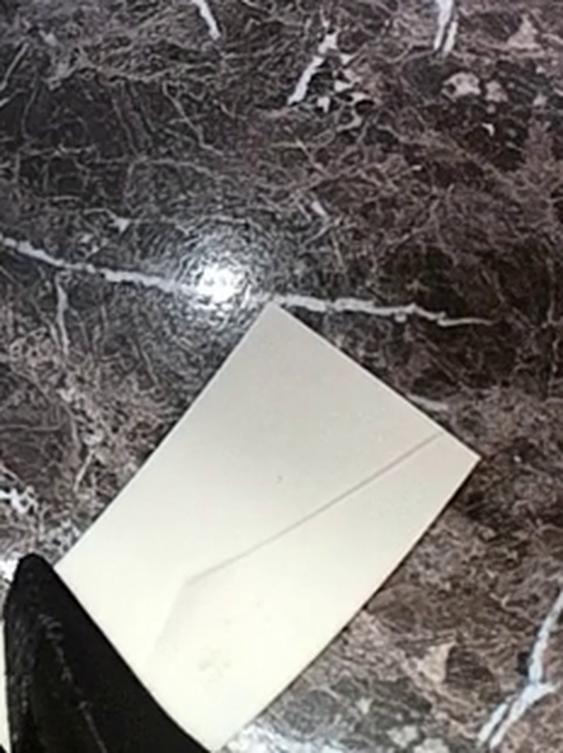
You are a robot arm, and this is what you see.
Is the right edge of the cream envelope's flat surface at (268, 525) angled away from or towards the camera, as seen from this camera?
Towards.
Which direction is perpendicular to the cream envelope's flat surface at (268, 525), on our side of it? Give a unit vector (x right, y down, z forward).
(-0.23, -0.18, -0.96)
